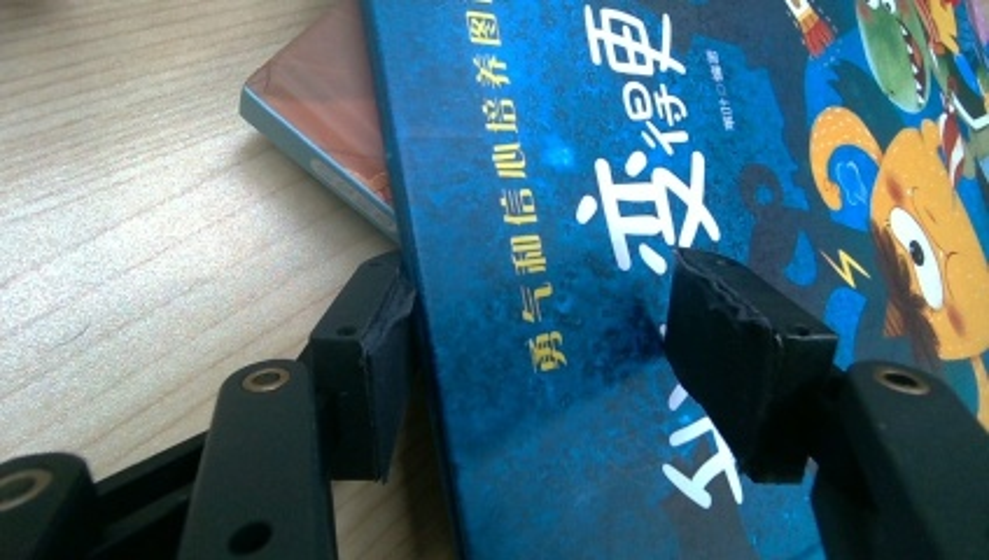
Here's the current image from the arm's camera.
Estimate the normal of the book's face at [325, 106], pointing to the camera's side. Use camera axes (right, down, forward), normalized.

x=0.43, y=-0.19, z=-0.89

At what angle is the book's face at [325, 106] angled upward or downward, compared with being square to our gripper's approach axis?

30° upward

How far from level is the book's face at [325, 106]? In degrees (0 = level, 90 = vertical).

1°

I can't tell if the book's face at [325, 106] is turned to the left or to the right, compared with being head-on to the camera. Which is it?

To the right

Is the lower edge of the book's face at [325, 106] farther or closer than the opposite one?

Closer

